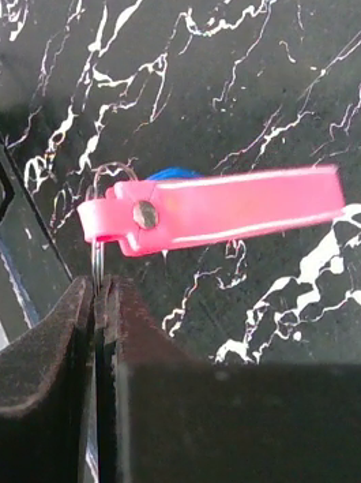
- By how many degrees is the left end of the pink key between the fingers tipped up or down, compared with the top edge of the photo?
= 7° down.
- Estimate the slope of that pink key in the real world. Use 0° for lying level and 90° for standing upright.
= 80°.
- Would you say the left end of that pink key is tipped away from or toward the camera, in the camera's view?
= Toward the camera.
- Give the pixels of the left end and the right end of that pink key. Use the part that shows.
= (x=80, y=226) and (x=342, y=194)
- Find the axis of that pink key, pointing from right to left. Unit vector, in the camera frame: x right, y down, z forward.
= [-0.80, 0.13, -0.58]
